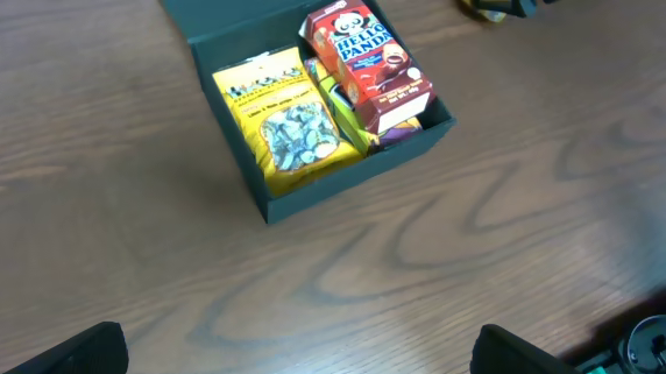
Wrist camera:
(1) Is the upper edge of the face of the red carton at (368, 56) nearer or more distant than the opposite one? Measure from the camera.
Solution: more distant
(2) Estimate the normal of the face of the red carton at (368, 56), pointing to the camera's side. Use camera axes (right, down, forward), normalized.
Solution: (-0.01, -0.39, -0.92)
